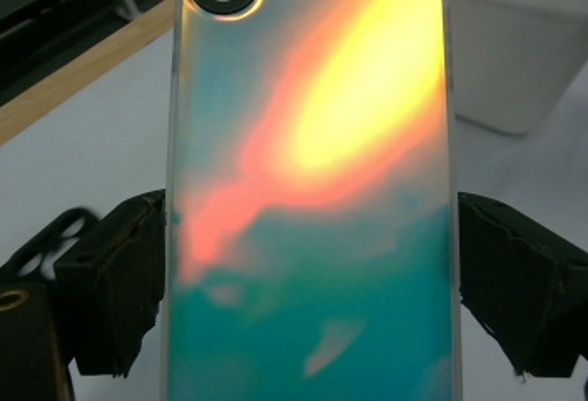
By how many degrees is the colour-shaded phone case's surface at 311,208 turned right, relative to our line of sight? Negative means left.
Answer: 8
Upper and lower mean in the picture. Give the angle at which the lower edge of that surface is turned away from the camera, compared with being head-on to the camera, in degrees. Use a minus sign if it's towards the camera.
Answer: -3
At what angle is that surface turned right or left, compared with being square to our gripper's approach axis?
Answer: 2° right
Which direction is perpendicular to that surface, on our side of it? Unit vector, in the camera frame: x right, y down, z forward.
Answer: x=0.09, y=-0.07, z=-0.99
